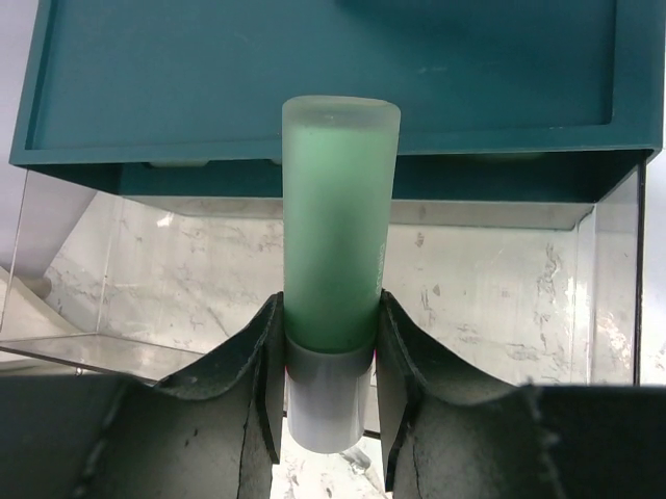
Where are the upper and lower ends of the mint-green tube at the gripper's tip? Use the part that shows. (x=348, y=97) and (x=323, y=352)
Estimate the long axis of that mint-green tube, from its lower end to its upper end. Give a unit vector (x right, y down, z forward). x=0.09, y=-0.89, z=-0.44
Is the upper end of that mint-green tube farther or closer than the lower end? Closer
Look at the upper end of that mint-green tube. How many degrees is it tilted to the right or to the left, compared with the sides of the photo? 6° right
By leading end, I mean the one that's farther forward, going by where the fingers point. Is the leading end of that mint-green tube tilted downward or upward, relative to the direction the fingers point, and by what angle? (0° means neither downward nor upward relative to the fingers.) 66° up
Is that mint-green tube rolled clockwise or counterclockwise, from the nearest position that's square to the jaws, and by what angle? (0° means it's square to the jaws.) 6° CW
